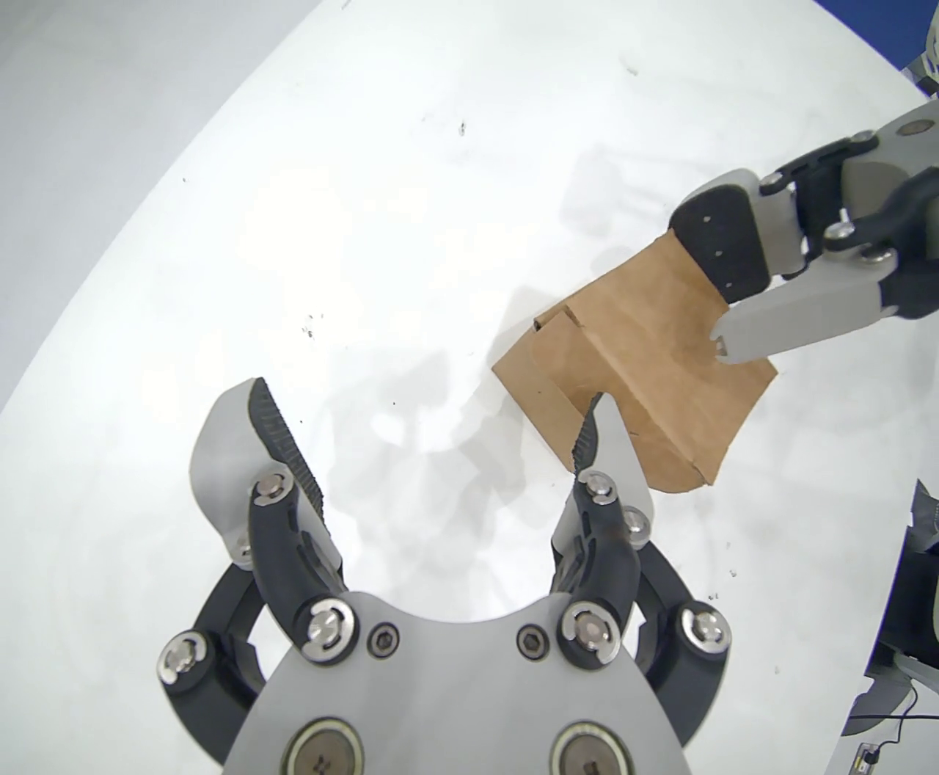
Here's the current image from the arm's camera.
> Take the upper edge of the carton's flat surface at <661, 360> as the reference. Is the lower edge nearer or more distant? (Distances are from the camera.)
Nearer.
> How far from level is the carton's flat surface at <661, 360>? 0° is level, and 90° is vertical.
13°.
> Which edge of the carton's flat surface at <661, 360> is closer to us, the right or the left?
Left.
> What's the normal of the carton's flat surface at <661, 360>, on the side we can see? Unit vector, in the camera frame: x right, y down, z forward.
(0.32, -0.29, -0.90)
